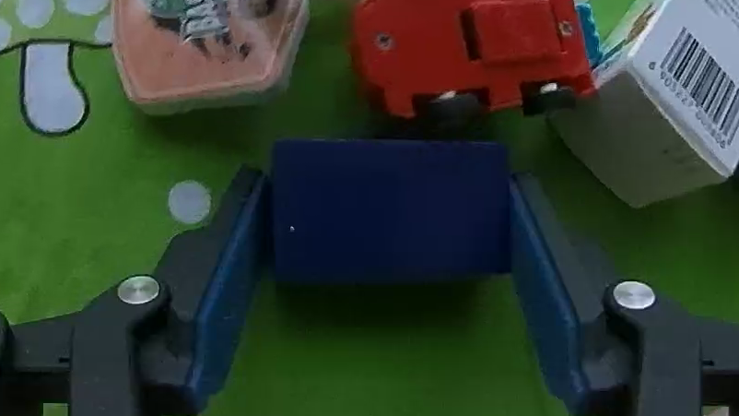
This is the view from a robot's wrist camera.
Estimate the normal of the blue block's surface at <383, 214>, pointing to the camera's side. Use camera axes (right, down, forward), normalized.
x=0.08, y=0.13, z=-0.99
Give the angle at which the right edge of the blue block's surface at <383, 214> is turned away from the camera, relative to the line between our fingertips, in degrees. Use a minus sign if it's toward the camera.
5
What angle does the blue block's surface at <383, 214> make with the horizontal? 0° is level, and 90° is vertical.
17 degrees
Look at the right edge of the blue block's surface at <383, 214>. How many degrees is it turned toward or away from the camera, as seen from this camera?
6 degrees away
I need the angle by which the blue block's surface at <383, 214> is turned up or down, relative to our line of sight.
8 degrees down
